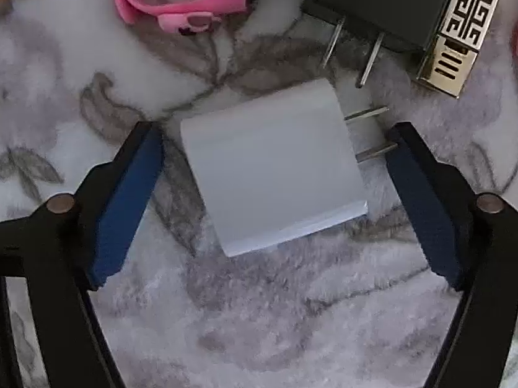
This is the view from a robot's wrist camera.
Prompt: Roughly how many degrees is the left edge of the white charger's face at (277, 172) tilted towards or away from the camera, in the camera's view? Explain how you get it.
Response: Normal (right, down, forward): [-0.05, 0.27, -0.96]
Result: 0°.

